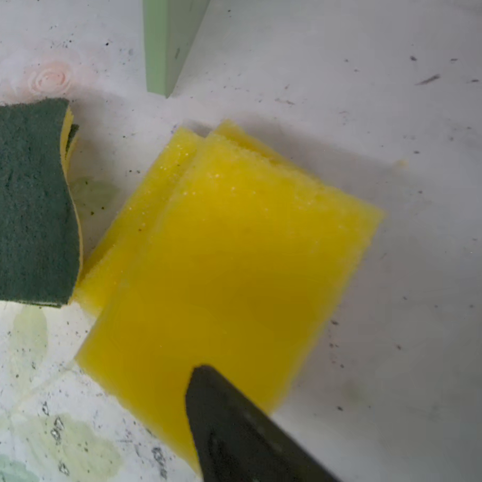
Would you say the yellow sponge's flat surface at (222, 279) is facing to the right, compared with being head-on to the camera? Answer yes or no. yes
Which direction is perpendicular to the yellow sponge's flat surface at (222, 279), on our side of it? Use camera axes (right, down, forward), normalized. [0.21, -0.17, -0.96]
